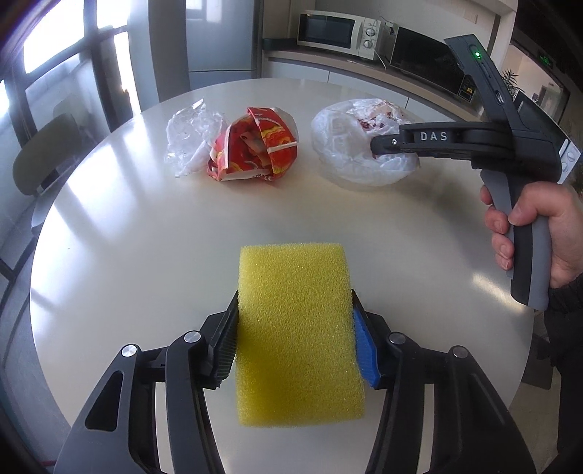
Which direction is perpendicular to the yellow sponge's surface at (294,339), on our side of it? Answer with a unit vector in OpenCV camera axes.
(0.00, -0.50, -0.86)

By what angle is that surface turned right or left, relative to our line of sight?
0°

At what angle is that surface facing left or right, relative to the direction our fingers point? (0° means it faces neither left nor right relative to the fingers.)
0°

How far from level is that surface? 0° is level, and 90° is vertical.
8°

